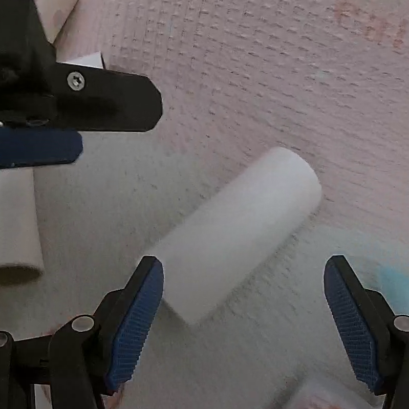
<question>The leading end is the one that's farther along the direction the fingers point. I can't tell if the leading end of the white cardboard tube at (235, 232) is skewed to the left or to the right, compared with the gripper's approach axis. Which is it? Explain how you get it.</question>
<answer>Ends: upper (303, 159); lower (166, 303)
Axis, lower to upper (right, down, forward): (0.69, -0.66, 0.28)
Fingers: (0.10, -0.33, 0.94)
Result: Right.</answer>
